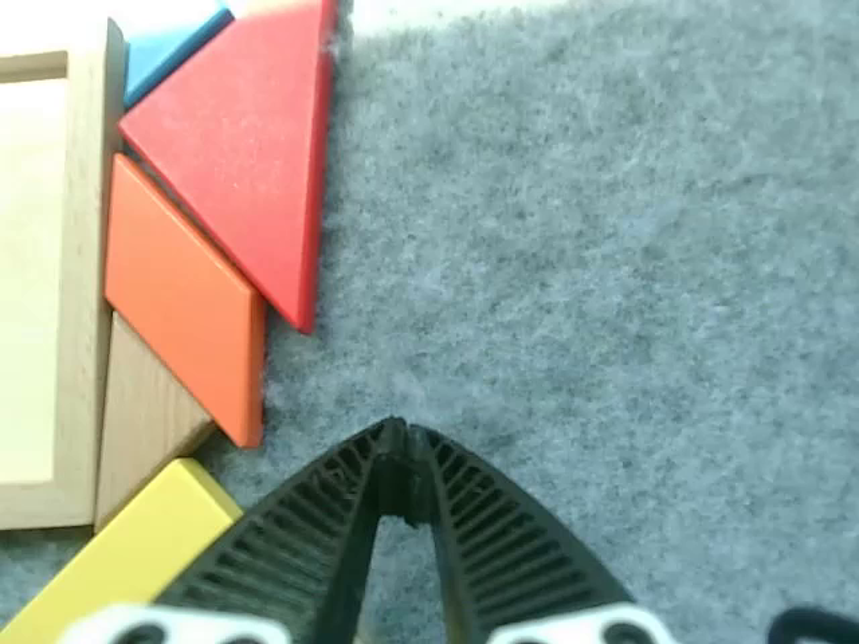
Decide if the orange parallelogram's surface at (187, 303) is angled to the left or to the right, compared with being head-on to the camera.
left
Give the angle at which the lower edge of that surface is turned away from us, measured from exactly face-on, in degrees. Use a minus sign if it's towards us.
-12
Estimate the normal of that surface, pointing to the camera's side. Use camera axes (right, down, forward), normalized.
x=-0.13, y=-0.16, z=-0.98
